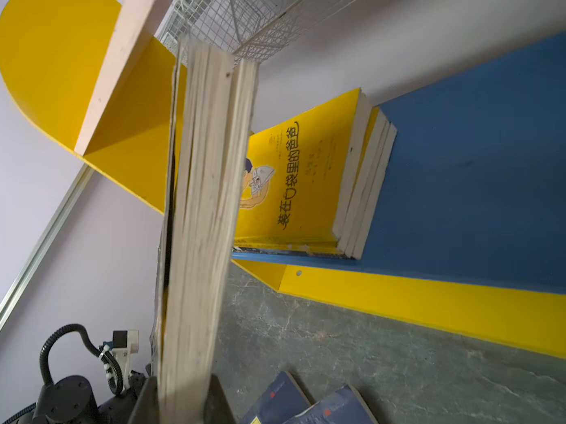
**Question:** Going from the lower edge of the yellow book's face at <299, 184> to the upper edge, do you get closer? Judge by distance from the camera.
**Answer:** No

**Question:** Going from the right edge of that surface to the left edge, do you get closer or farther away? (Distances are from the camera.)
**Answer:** Farther away

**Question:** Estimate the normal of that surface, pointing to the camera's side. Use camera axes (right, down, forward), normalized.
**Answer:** x=-0.60, y=-0.36, z=-0.72

